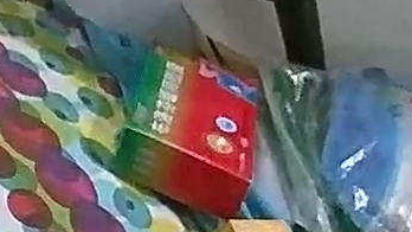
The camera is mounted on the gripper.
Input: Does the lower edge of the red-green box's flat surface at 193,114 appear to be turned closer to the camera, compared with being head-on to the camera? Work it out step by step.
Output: Normal (right, down, forward): [0.34, -0.80, -0.49]
Result: yes
